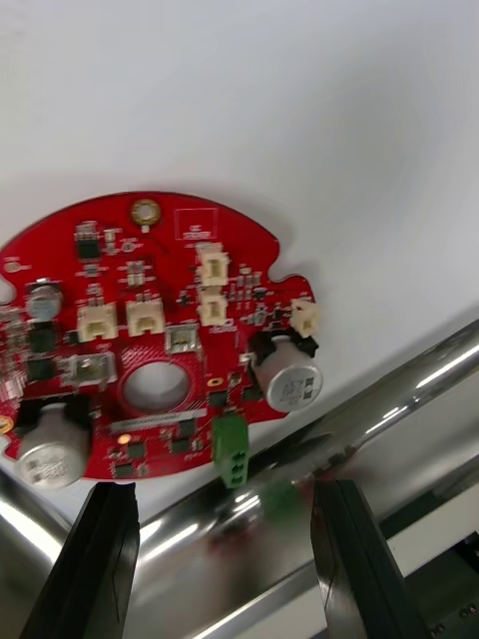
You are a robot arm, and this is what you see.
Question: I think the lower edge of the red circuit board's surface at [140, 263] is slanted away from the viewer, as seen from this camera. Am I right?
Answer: Yep

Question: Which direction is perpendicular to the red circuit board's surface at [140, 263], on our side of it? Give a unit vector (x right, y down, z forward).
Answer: [0.28, 0.49, -0.83]

